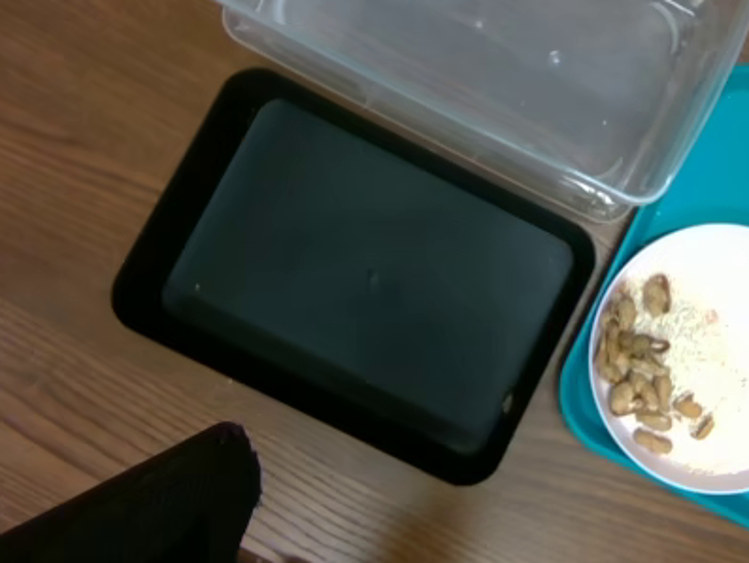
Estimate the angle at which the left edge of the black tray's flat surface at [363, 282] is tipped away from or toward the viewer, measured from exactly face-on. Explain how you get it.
Normal (right, down, forward): [-0.20, 0.01, -0.98]
Result: 13° away from the viewer
